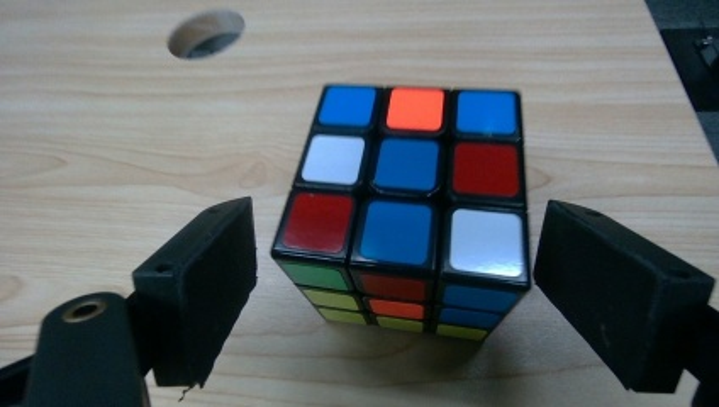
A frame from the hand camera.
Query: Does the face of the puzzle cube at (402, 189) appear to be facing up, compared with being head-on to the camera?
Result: Yes.
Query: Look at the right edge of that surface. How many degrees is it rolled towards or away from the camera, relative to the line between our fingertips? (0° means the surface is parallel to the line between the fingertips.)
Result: 8 degrees towards the camera.
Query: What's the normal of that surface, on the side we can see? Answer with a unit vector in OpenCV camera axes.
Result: x=-0.12, y=-0.49, z=-0.86
